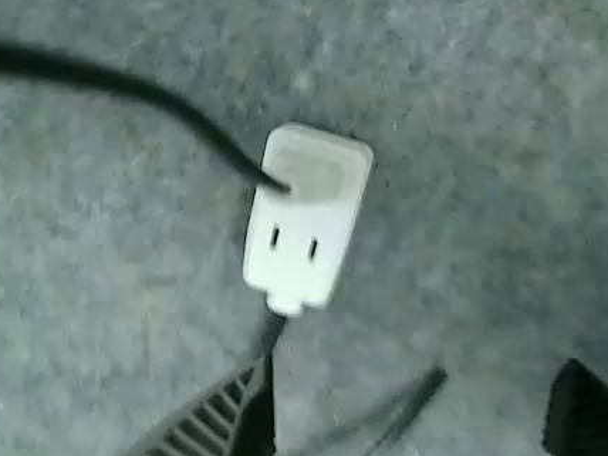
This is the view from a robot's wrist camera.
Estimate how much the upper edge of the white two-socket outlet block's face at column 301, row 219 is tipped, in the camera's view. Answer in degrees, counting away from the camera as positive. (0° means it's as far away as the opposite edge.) -18
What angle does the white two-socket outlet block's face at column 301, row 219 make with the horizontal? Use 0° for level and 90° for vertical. 3 degrees
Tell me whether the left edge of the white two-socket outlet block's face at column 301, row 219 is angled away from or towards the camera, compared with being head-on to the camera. away
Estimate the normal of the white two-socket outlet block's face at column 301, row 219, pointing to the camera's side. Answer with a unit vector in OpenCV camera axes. [-0.16, 0.32, -0.93]
